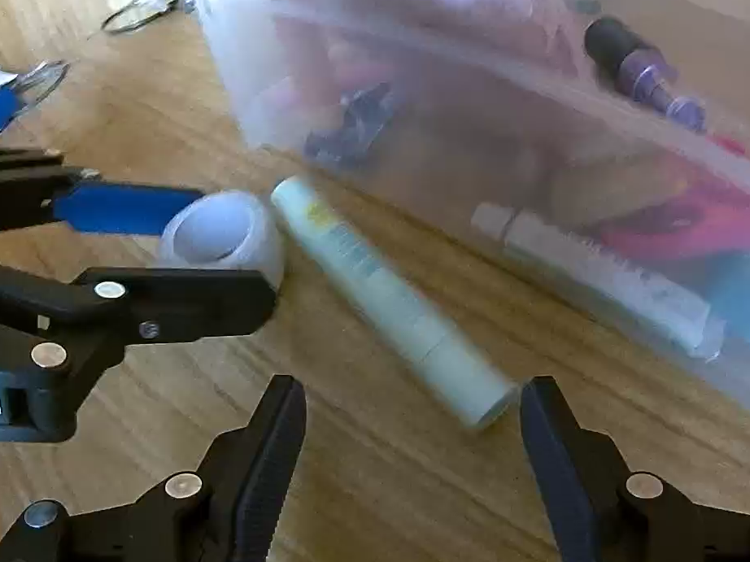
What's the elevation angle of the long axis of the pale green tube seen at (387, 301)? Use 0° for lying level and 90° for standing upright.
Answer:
0 degrees
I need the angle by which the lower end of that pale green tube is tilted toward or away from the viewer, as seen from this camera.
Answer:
33 degrees toward
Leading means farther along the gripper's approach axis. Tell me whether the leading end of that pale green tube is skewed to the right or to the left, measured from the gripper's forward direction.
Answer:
left
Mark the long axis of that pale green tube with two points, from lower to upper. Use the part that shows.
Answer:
(499, 414) and (277, 185)
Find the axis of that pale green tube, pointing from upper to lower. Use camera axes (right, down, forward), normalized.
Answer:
(0.59, 0.61, -0.53)
